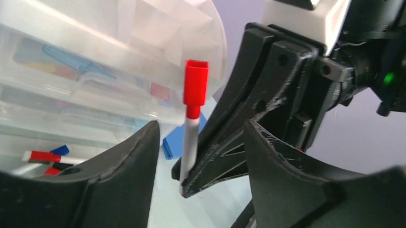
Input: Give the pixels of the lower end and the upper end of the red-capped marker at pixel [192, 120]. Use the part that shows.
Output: [187, 183] and [197, 60]
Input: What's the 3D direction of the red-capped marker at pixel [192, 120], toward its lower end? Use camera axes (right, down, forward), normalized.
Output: x=-0.09, y=0.83, z=0.56
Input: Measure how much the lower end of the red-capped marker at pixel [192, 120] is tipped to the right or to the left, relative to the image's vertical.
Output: to the left by 5 deg
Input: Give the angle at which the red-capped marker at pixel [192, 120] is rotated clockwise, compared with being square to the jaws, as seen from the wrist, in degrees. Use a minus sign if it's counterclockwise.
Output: 6
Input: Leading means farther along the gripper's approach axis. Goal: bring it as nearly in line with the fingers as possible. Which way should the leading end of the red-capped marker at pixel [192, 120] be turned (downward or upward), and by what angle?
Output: turn it downward by 69 deg
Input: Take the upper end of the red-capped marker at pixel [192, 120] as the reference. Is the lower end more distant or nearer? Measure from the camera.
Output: more distant
